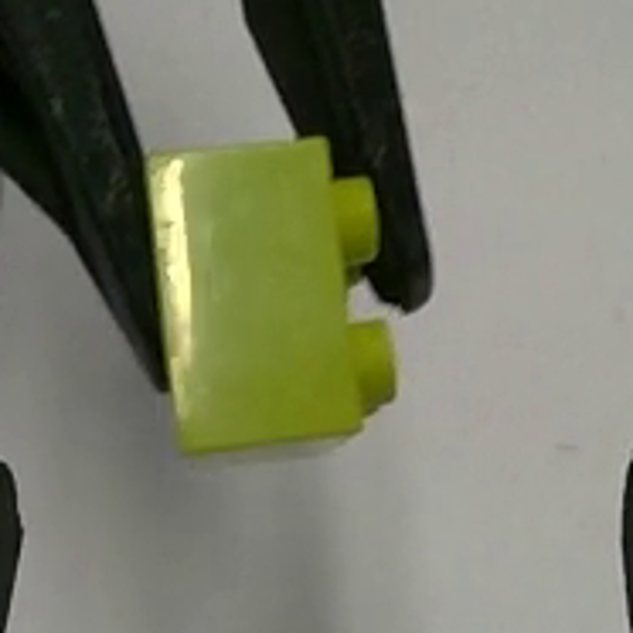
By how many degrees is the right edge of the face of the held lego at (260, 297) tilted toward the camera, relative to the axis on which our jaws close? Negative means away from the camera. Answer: -5
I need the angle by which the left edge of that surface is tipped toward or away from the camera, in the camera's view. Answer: 1° toward the camera
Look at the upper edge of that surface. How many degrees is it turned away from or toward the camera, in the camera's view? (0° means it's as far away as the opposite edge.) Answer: 11° away from the camera
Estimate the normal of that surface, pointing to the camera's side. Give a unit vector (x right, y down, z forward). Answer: x=0.05, y=-0.18, z=-0.98
